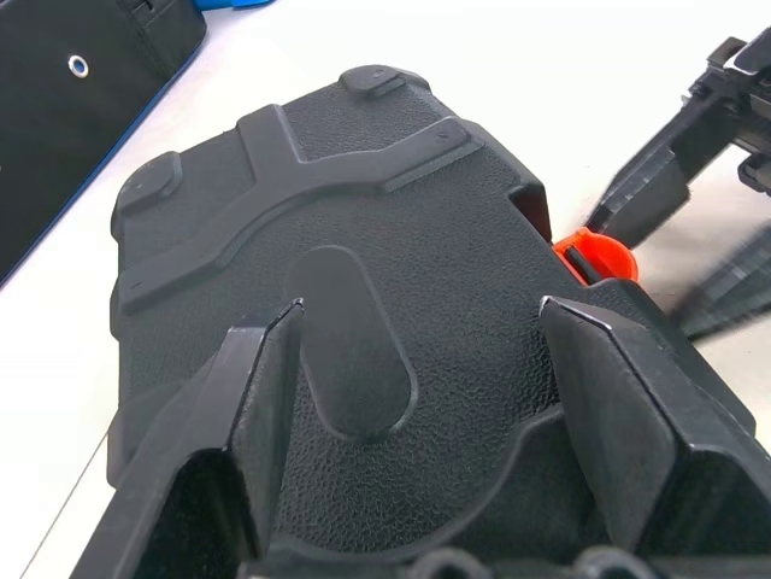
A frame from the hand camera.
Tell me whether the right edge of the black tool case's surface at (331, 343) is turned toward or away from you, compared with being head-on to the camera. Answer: Toward
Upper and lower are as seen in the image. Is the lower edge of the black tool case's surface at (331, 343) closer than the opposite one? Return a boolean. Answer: True
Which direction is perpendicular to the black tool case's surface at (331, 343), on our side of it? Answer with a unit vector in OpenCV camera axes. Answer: (-0.29, -0.55, -0.78)
